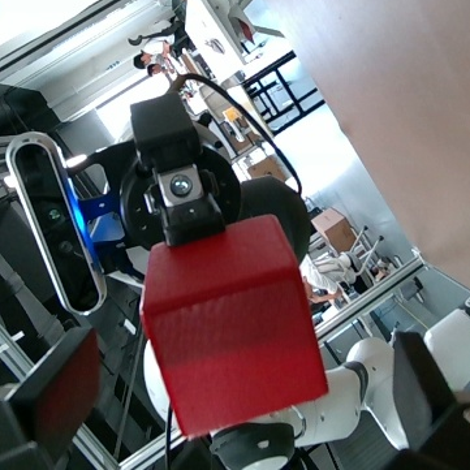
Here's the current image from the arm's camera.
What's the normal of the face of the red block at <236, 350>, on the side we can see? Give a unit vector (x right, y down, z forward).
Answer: x=0.04, y=0.29, z=-0.96
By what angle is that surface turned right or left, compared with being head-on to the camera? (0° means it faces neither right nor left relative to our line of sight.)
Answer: 3° right
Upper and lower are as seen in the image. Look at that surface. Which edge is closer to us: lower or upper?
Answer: the upper edge
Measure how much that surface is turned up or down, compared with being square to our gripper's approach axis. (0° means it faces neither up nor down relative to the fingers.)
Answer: 2° down
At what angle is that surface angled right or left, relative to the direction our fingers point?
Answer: 7° right
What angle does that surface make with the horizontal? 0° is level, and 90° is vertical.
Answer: 85°
